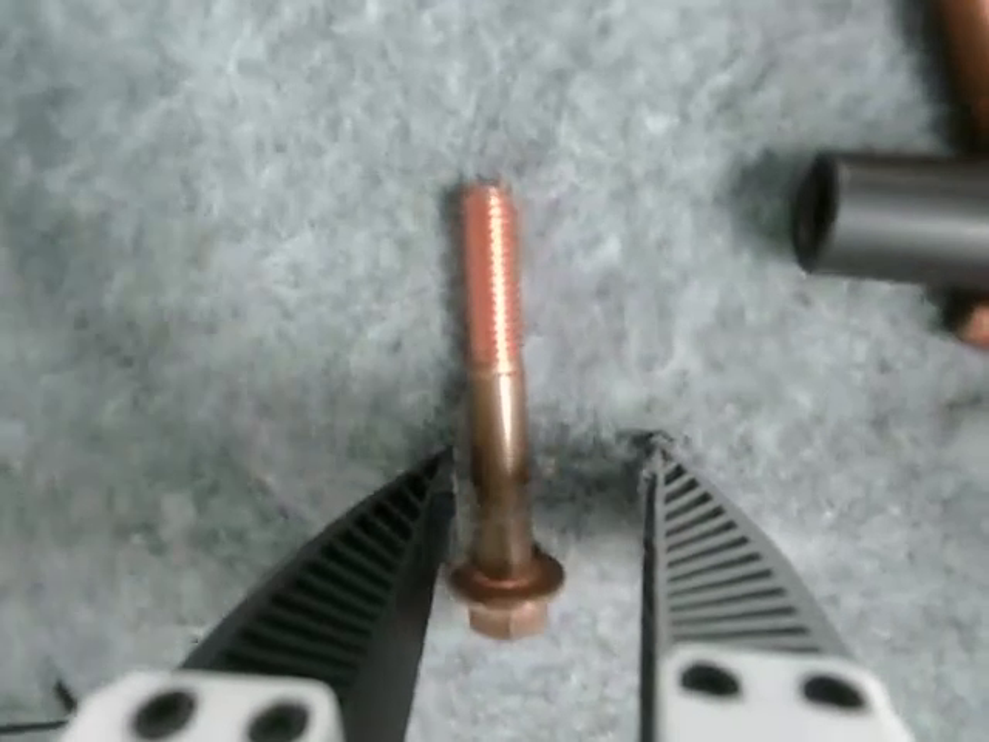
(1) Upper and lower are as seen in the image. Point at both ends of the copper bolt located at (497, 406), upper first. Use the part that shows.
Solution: (484, 183) and (510, 638)
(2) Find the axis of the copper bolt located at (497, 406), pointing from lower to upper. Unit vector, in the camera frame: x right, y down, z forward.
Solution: [-0.06, -0.99, -0.12]
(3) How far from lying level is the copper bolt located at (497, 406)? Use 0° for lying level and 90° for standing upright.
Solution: 7 degrees
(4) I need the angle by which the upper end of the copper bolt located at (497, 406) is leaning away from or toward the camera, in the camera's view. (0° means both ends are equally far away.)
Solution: 11 degrees toward the camera
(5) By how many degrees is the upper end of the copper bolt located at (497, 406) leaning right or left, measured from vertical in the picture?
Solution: 3 degrees left
